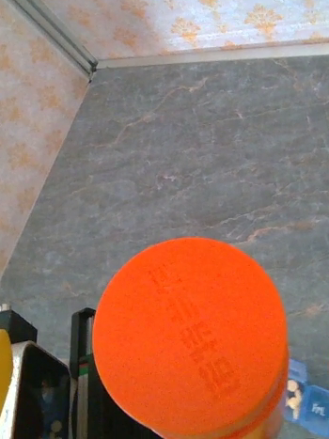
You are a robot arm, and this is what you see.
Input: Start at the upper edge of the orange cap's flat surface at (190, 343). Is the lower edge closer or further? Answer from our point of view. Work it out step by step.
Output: Normal (right, down, forward): (-0.17, -0.57, -0.81)
Result: Closer.
